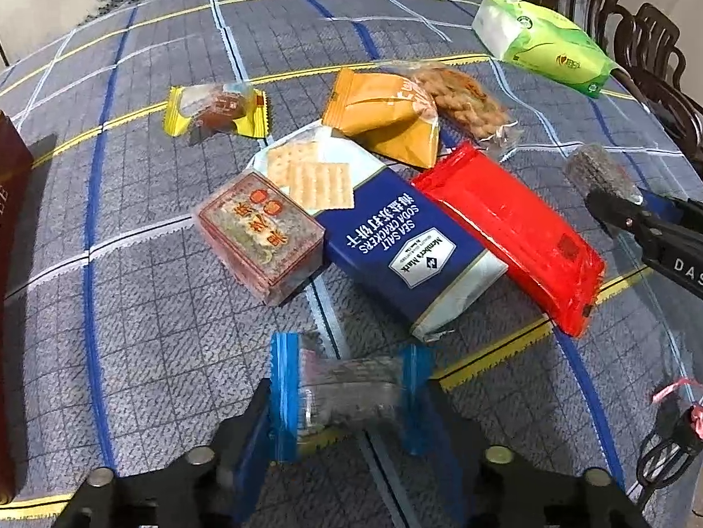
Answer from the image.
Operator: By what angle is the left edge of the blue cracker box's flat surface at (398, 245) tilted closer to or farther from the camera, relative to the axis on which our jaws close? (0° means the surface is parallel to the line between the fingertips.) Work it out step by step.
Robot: Normal (right, down, forward): x=0.11, y=-0.47, z=-0.87
Line between the fingertips: x=1.00, y=0.01, z=0.01
Result: closer by 5°
